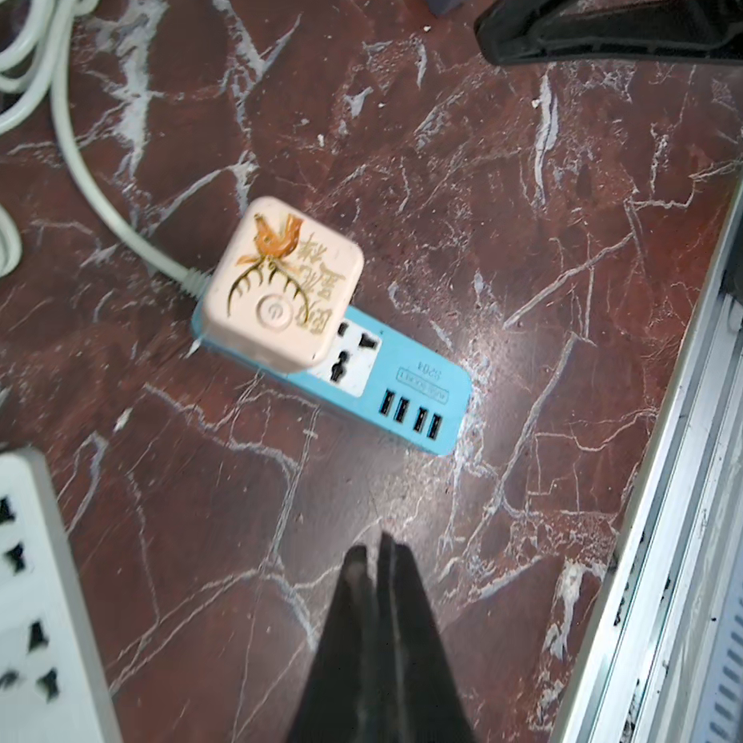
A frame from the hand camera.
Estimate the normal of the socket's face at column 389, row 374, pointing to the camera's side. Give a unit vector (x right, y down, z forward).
(0.33, -0.05, -0.94)
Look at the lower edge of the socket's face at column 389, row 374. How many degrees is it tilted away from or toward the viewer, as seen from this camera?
3° toward the viewer
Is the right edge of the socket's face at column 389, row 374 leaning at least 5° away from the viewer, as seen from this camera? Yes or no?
yes
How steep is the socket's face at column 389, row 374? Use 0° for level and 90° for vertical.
0°
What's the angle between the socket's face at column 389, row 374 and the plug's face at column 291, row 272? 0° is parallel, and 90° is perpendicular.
0°
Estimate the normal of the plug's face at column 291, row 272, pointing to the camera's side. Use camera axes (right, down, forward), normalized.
(0.34, -0.05, -0.94)
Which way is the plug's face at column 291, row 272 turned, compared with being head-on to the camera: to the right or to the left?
to the right
